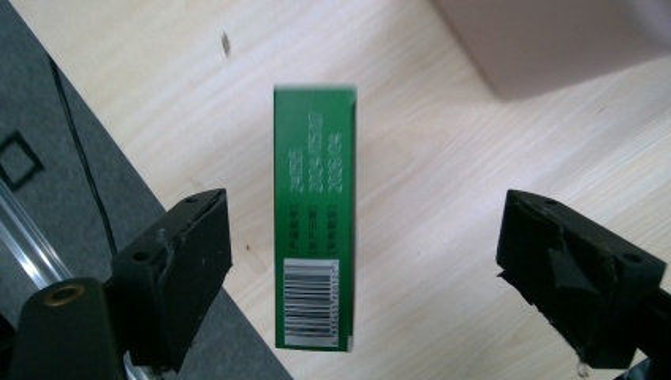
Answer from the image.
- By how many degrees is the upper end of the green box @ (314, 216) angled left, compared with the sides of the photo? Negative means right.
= 1
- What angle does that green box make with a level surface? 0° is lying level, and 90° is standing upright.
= 0°
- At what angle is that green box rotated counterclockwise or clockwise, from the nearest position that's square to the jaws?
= 0°
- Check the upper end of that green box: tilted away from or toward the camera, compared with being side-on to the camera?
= toward
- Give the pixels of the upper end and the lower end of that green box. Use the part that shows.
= (313, 87) and (316, 351)
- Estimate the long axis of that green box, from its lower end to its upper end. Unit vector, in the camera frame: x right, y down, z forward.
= [-0.01, -1.00, -0.07]
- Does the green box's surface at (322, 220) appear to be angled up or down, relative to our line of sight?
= down
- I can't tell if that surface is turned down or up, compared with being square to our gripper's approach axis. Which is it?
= up
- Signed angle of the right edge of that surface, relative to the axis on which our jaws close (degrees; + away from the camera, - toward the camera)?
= -4
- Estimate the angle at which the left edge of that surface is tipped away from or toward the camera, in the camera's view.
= away by 6°
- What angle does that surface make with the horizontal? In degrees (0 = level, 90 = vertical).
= 3°
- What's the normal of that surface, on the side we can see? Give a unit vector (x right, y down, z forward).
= [-0.07, 0.08, -0.99]
